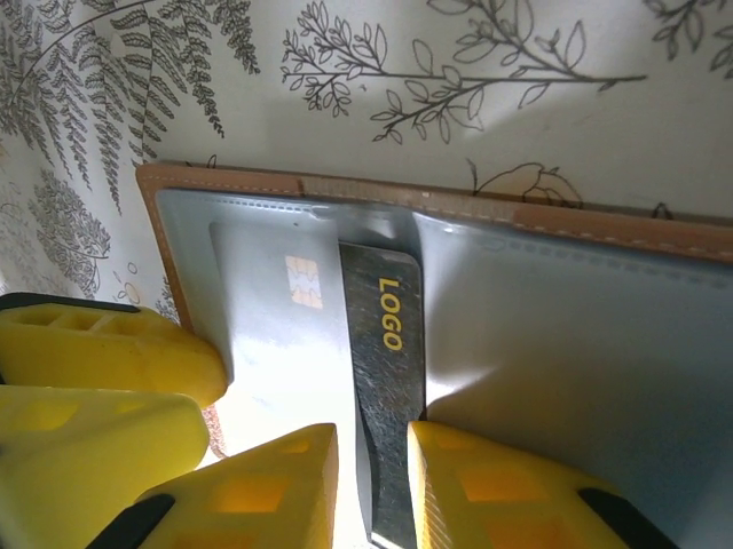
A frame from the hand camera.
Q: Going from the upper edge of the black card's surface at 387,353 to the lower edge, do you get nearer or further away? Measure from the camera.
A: Further away.
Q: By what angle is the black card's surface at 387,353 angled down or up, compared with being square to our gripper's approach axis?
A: Down by 4°.
